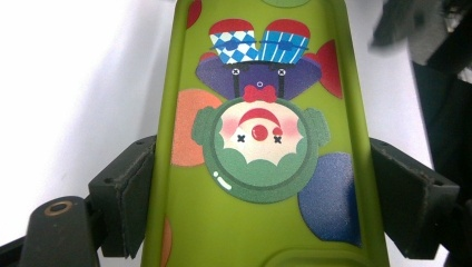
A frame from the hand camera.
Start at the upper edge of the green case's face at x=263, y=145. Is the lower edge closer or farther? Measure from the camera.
Closer.
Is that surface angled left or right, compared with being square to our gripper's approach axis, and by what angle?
1° left.
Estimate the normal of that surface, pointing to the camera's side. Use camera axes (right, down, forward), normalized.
(-0.01, -0.32, -0.95)
